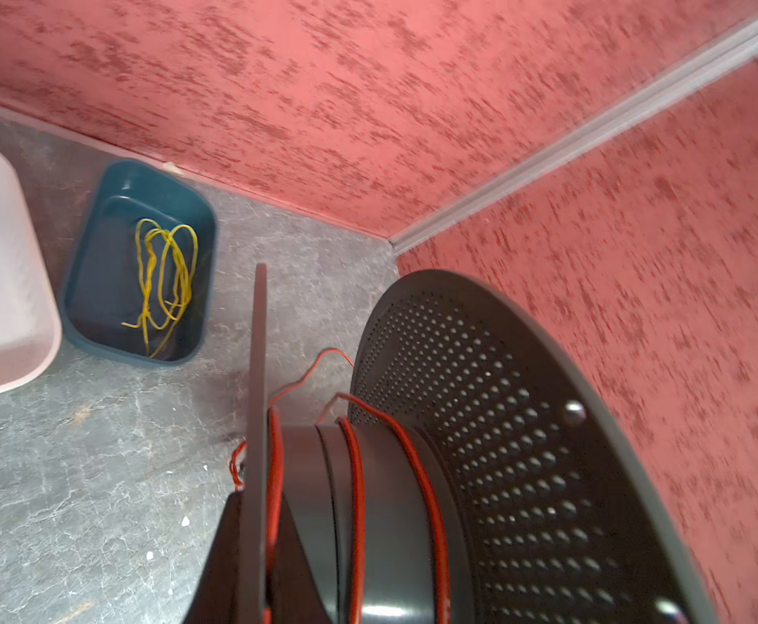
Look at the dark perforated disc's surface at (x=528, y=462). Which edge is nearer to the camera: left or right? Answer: right
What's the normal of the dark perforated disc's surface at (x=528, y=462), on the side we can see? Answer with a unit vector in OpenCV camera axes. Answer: [-0.90, -0.03, -0.43]
